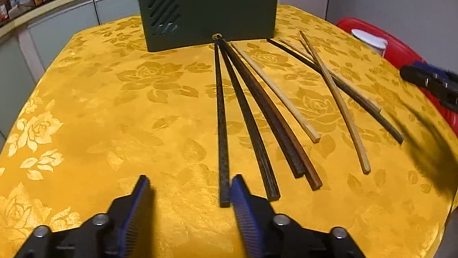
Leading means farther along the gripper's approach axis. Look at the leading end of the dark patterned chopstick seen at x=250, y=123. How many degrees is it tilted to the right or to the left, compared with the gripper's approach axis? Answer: 2° to the left.
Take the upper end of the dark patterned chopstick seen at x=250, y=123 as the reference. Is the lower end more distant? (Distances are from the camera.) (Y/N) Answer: N
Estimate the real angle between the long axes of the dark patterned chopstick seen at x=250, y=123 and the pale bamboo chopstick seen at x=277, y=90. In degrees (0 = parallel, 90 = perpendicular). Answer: 10°.
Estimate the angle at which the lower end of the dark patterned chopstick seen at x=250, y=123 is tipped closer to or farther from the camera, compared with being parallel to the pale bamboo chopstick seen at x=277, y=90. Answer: 5° closer to the camera.
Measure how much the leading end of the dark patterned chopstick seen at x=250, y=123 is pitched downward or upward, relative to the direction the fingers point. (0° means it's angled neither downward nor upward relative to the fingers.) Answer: 29° upward.
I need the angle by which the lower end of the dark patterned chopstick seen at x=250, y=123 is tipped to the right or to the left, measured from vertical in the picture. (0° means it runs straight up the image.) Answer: 19° to the right.
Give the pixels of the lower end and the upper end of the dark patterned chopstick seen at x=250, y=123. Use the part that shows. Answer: x=274, y=200 and x=220, y=47
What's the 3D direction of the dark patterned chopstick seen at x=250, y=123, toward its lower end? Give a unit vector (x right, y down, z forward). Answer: (0.17, 0.70, -0.70)
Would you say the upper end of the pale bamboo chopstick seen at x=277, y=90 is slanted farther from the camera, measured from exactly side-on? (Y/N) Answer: Y
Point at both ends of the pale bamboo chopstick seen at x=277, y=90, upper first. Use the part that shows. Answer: x=231, y=42 and x=318, y=142
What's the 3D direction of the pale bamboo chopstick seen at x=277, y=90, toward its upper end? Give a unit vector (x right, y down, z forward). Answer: (-0.33, -0.68, 0.65)
